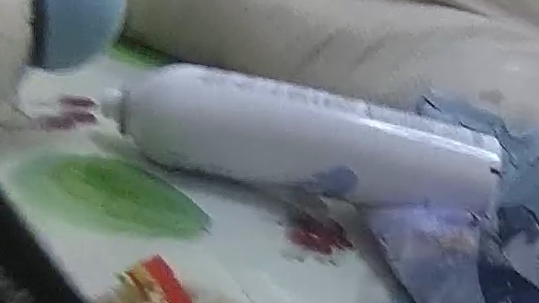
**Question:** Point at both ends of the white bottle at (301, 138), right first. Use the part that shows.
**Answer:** (499, 186) and (102, 102)

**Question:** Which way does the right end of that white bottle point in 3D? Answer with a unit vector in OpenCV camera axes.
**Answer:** x=0.97, y=0.22, z=-0.08

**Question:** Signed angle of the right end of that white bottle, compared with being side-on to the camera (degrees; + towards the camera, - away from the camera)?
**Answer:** 2

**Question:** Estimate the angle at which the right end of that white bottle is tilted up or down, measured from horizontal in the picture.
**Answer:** down by 12°

